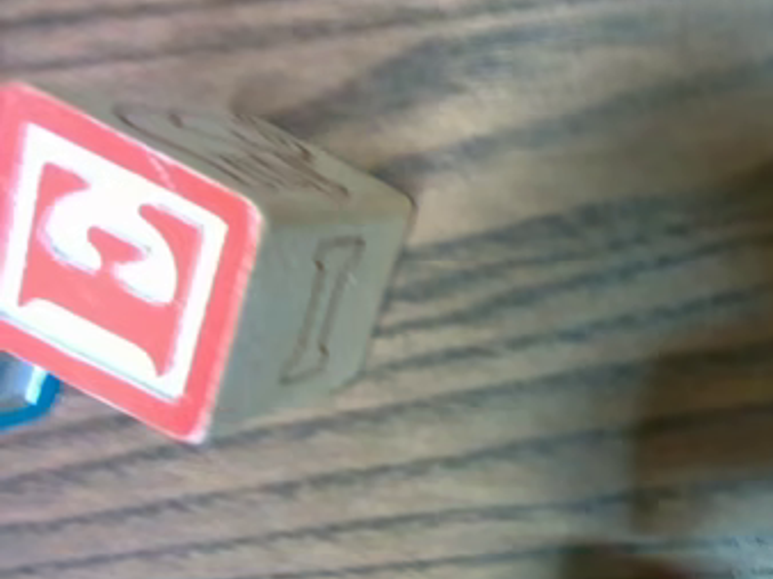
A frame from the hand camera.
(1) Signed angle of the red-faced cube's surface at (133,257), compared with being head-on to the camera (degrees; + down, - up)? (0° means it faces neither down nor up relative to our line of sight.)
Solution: 10
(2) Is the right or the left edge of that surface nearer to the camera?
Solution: the right edge
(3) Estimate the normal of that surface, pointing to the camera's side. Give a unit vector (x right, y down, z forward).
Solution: (-0.49, 0.15, -0.86)
